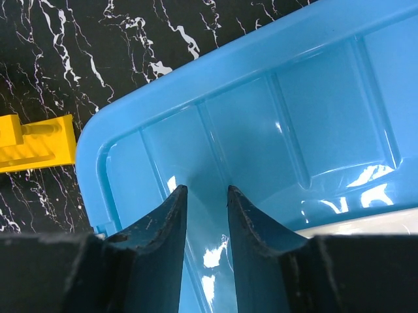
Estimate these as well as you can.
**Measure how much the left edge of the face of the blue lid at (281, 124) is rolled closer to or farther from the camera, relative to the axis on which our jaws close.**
Farther by 17 degrees.

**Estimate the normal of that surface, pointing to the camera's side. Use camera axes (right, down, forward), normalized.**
(-0.30, 0.17, -0.94)

